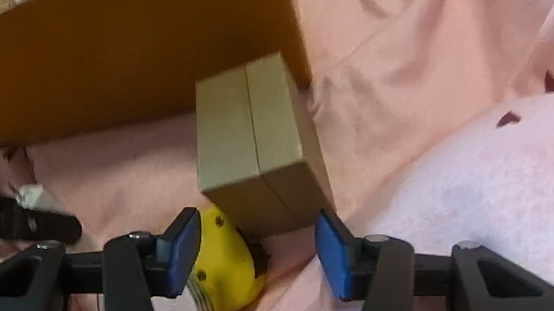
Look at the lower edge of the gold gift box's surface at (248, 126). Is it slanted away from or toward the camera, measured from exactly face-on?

toward

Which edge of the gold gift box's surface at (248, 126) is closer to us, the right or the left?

right

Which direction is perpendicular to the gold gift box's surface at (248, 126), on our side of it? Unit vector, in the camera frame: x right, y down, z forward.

(-0.32, -0.49, -0.81)

